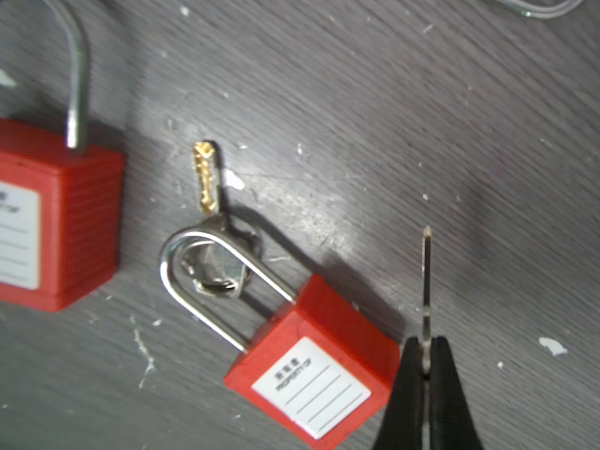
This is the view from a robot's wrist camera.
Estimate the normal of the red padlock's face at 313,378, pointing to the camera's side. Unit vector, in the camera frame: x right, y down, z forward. [-0.32, 0.38, -0.87]
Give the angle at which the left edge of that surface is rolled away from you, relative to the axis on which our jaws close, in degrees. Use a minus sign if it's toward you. -1
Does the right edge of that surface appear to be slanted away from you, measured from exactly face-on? no
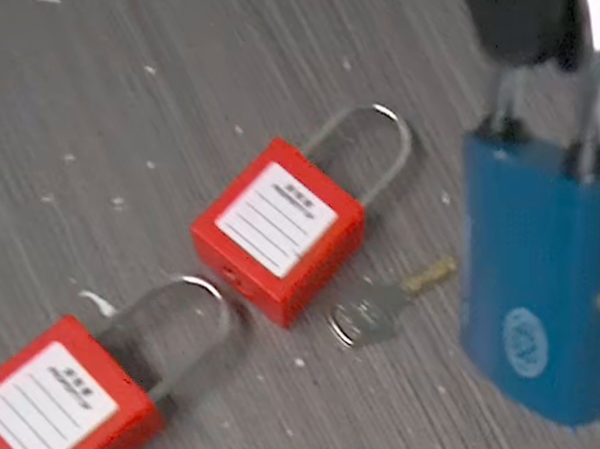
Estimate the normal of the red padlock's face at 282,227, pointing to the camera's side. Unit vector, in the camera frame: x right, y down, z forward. [-0.03, -0.53, -0.85]
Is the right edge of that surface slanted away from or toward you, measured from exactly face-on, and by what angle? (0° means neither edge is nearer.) 3° toward me
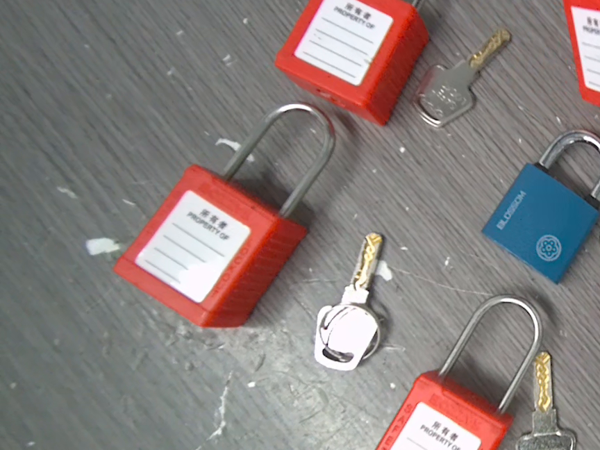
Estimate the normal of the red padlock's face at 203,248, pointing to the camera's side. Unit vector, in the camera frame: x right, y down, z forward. [-0.48, -0.18, -0.86]
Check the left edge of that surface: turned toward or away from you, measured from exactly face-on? away from me
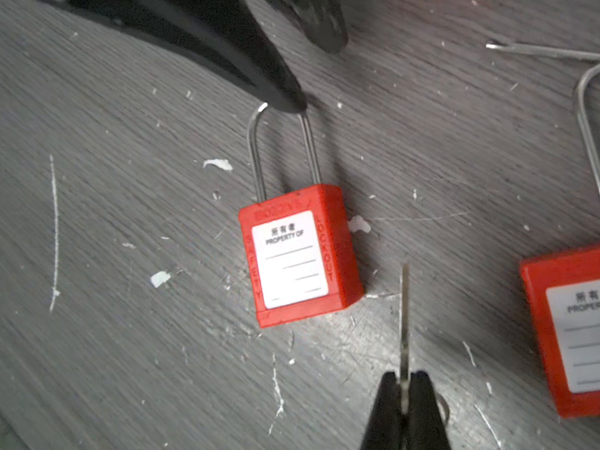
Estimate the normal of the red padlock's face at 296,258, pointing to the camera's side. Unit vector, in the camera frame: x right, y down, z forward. [-0.49, 0.03, -0.87]
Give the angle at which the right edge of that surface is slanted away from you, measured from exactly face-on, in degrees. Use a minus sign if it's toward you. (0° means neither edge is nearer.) -30
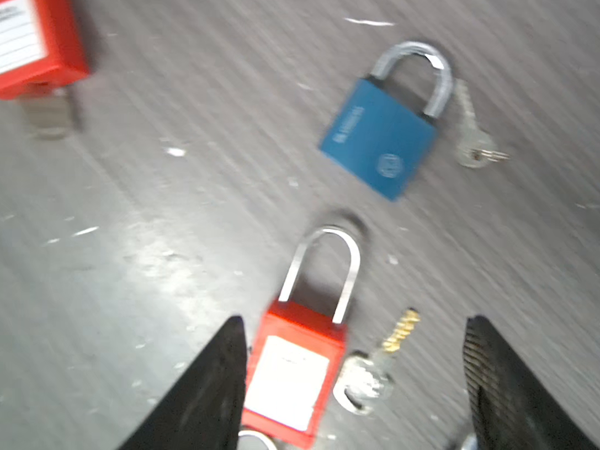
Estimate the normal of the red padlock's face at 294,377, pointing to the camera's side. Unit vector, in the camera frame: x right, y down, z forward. [-0.16, 0.17, -0.97]
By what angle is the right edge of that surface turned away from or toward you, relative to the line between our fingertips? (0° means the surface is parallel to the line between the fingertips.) 1° toward me
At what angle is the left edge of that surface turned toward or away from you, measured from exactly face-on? 10° away from me
